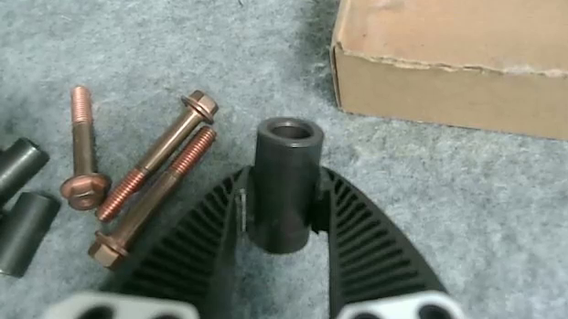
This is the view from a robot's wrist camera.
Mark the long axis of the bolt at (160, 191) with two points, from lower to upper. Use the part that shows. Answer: (99, 262) and (213, 130)
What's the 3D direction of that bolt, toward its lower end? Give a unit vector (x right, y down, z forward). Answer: x=-0.53, y=0.76, z=-0.38
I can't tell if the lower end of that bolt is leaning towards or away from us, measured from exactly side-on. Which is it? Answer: towards us
